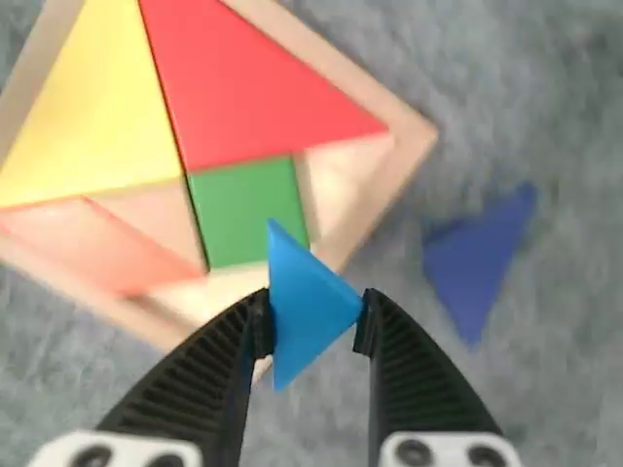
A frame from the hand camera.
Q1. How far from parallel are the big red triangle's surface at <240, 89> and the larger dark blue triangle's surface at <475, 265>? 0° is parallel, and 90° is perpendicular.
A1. 4 degrees.

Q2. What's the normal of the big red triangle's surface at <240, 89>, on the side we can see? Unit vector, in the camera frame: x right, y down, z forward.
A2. [0.02, 0.25, -0.97]

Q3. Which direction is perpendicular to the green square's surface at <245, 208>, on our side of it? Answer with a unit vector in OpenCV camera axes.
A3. [0.01, 0.24, -0.97]

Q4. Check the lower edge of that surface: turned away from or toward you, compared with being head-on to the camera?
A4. Away.

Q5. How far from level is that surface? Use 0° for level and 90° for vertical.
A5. 2 degrees.

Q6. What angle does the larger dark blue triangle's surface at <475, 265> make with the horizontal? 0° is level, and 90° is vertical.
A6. 3 degrees.

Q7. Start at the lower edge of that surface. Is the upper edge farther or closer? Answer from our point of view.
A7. Closer.

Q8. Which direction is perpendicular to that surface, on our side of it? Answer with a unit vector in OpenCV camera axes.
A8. [0.06, 0.30, -0.95]

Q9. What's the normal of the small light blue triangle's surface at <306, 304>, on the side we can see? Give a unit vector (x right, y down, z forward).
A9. [-0.08, 0.34, -0.94]

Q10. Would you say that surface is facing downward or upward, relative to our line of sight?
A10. Down.

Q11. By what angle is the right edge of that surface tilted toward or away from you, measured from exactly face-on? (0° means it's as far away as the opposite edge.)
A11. 6 degrees toward.

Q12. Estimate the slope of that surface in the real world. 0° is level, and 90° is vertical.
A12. 7 degrees.

